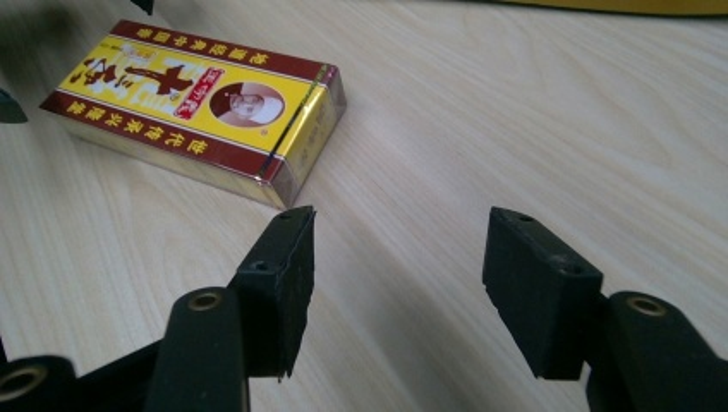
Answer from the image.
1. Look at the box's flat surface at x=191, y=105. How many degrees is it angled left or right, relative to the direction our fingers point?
10° left
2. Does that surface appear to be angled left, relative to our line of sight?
yes
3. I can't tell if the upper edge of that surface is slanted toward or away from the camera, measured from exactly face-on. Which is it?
away from the camera
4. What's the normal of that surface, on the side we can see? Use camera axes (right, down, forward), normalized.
x=-0.12, y=-0.40, z=-0.91
